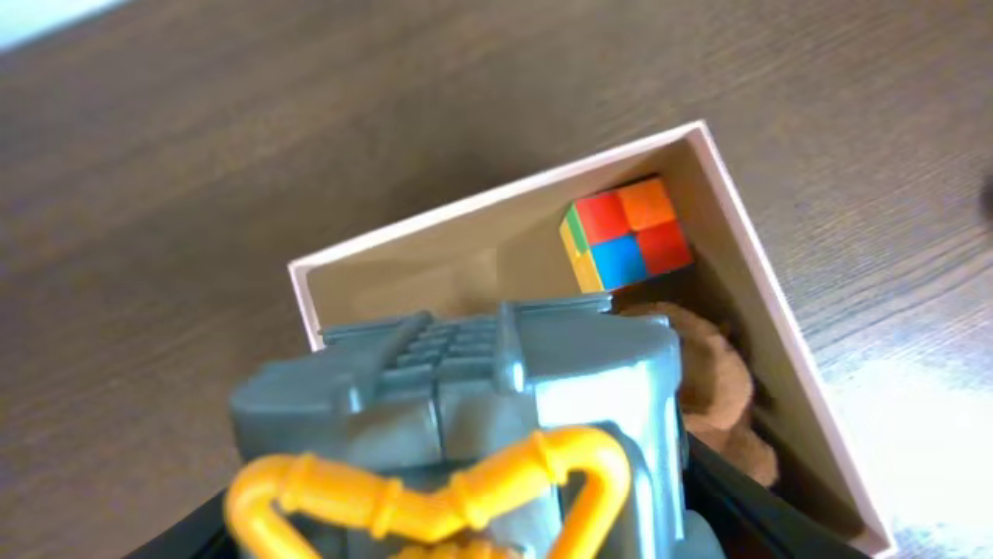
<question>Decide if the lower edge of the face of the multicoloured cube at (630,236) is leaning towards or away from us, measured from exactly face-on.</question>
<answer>Towards.</answer>
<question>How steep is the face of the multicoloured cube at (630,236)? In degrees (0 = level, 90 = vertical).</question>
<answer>1°.</answer>
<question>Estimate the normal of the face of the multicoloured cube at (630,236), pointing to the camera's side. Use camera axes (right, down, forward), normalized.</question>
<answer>[0.04, -0.17, -0.99]</answer>
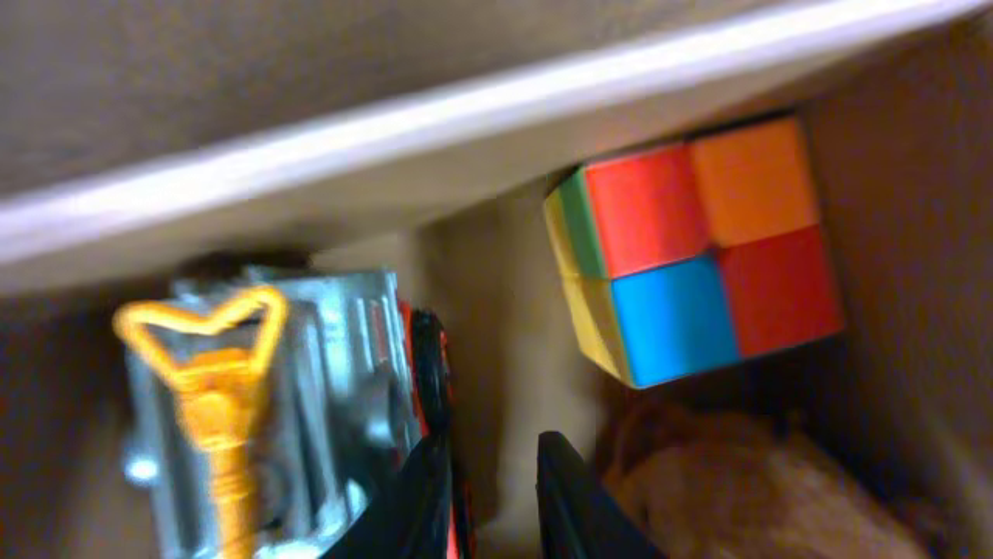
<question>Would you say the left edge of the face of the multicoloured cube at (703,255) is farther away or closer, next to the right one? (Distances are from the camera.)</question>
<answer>Closer.</answer>
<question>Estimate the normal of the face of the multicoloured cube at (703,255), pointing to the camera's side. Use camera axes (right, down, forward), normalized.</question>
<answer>[0.07, 0.00, -1.00]</answer>
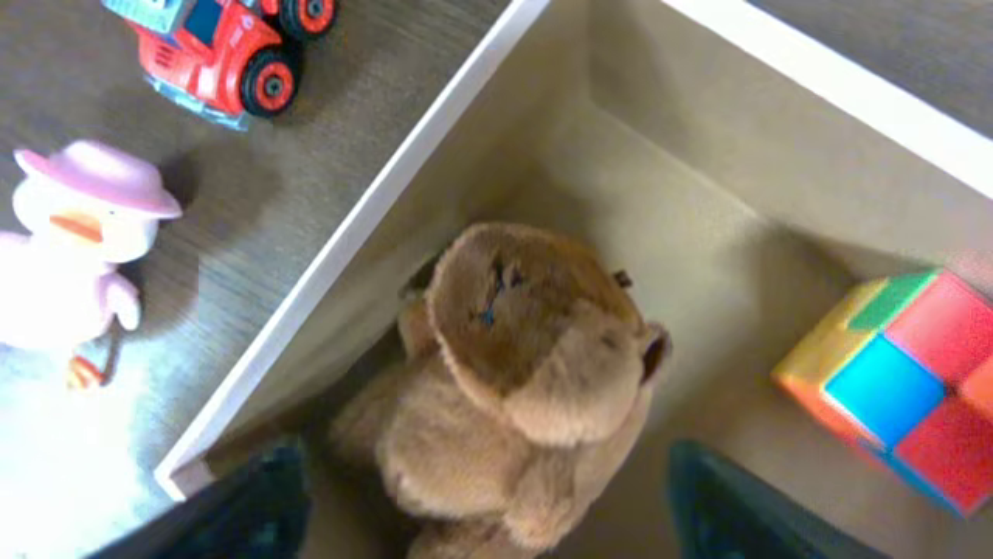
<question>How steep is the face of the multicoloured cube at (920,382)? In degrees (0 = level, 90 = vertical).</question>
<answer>1°.</answer>
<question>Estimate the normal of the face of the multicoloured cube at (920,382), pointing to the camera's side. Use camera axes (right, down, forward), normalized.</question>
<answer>[-0.21, -0.11, -0.97]</answer>
